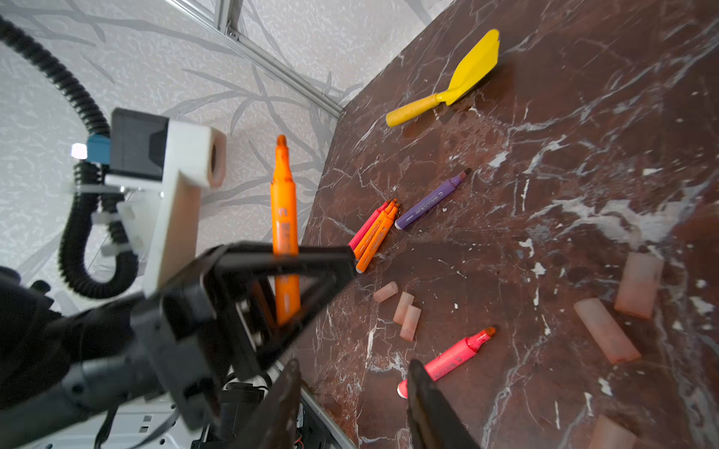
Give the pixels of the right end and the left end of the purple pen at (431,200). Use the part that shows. (471,169) and (396,228)
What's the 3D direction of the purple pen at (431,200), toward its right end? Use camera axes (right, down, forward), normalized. (0.62, -0.53, -0.58)
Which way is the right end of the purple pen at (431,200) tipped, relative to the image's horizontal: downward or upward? Up
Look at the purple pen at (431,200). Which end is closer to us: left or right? Right
